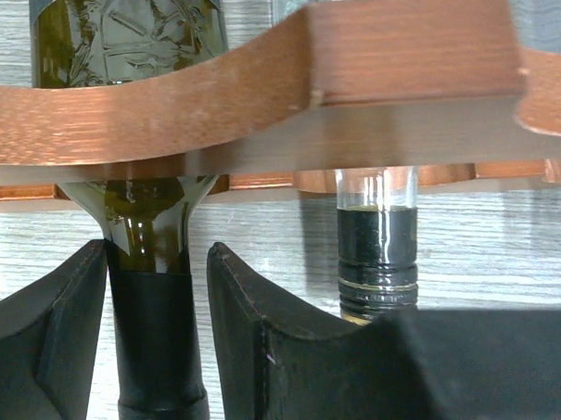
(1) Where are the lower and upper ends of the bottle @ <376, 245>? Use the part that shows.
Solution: <374, 325> and <378, 167>
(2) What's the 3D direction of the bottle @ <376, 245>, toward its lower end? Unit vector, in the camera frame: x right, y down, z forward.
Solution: x=-0.02, y=1.00, z=0.04
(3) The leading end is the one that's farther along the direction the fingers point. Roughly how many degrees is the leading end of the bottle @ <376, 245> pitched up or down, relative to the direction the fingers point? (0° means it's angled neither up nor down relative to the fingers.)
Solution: Up by 41 deg
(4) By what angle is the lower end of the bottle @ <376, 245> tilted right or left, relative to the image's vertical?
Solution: Left by 2 deg
